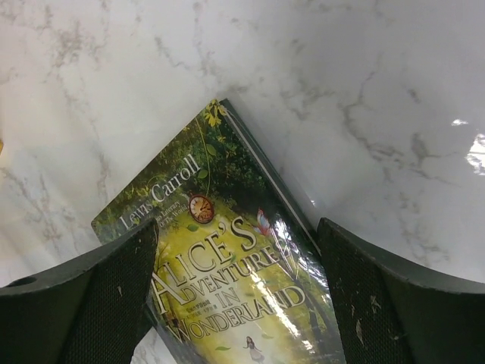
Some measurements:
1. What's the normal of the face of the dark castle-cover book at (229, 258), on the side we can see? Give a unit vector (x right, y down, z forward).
(-0.44, 0.22, -0.87)
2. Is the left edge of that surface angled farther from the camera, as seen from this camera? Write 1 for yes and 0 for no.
1
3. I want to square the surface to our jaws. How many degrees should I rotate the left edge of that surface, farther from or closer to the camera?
turn it 27° closer to the camera
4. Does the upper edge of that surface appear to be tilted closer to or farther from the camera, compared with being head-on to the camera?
closer
